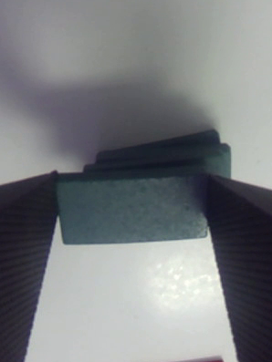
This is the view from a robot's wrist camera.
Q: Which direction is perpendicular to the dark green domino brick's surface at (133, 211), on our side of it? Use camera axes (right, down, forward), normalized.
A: x=0.02, y=0.45, z=-0.89
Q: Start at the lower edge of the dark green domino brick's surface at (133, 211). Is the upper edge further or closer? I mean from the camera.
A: Closer
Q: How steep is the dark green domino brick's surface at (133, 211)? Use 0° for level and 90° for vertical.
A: 8°
